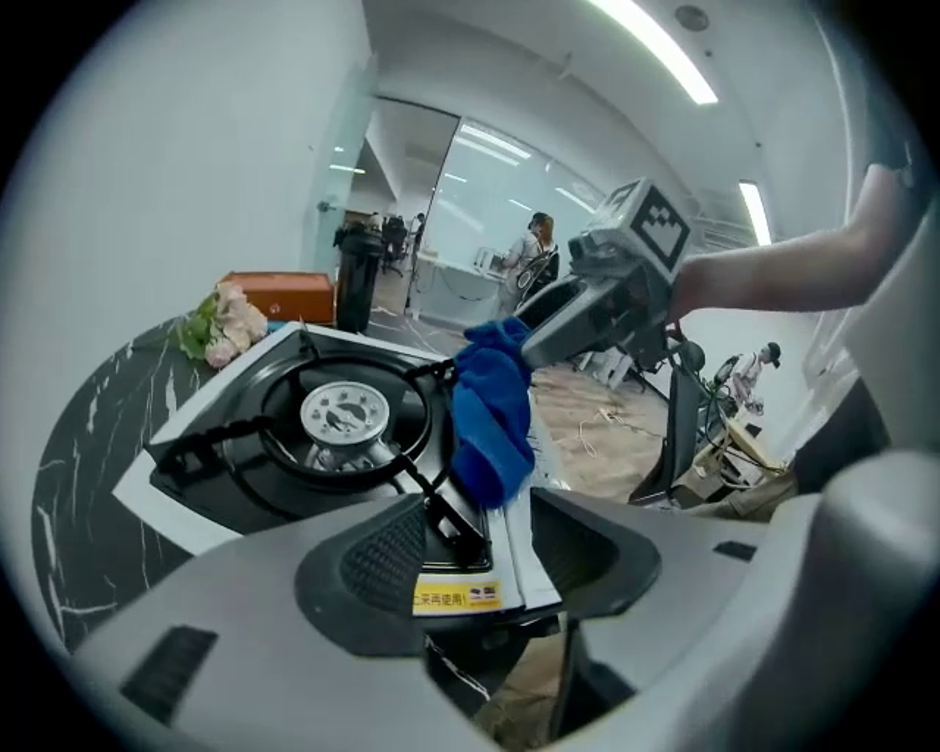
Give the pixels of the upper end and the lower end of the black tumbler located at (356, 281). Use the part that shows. (366, 228) and (350, 332)
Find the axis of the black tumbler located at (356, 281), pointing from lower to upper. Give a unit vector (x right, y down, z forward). x=0.35, y=-0.79, z=-0.51
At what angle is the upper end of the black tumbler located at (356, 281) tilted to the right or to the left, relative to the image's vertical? Right by 9 degrees.
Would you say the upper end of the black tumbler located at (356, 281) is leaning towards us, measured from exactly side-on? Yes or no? Yes.
